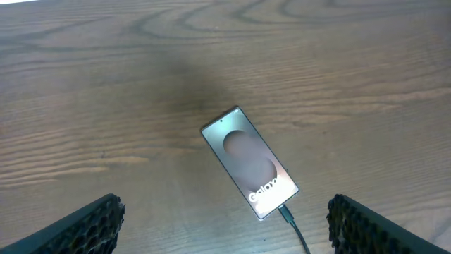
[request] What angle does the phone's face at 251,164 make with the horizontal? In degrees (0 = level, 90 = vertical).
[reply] 2 deg
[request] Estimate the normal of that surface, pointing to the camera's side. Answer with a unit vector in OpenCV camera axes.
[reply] (0.03, -0.28, -0.96)
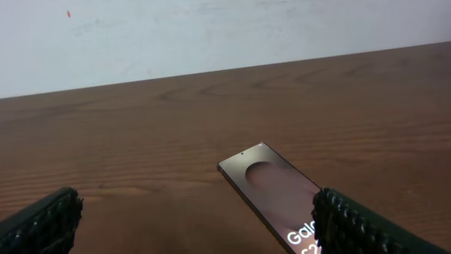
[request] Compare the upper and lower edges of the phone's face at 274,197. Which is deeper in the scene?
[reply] Upper
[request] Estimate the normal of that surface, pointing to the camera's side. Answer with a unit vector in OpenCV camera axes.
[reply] (-0.07, -0.80, -0.60)
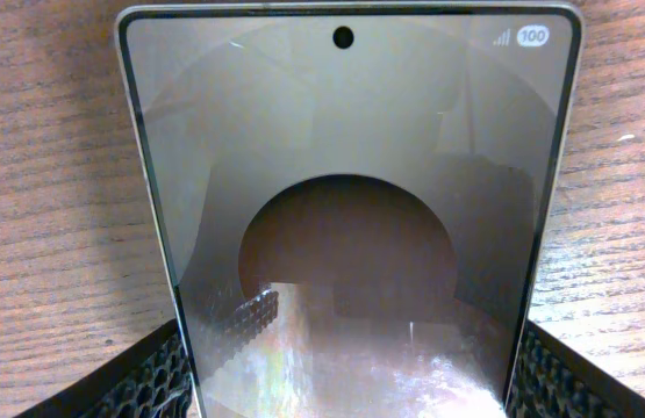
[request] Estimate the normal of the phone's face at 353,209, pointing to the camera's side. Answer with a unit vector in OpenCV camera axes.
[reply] (-0.08, 0.38, -0.92)
